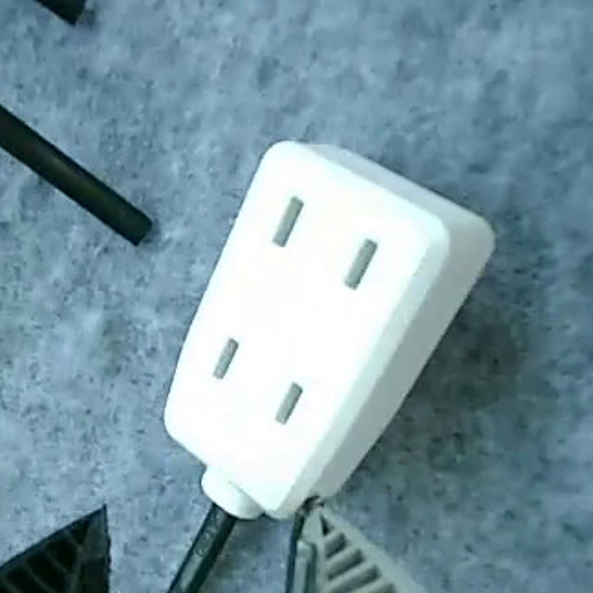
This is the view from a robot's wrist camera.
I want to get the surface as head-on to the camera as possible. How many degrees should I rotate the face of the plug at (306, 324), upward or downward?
turn it up by 6 degrees
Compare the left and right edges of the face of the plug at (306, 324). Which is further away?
left
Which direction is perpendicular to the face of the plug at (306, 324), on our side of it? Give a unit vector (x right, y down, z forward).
x=-0.42, y=0.07, z=-0.90
